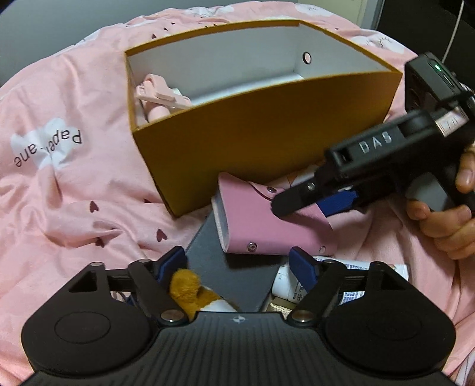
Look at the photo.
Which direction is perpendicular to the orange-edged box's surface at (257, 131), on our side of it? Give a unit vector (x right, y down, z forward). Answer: (0.42, 0.71, -0.57)
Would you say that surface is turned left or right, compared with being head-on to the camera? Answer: right
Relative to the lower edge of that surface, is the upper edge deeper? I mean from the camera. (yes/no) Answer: no
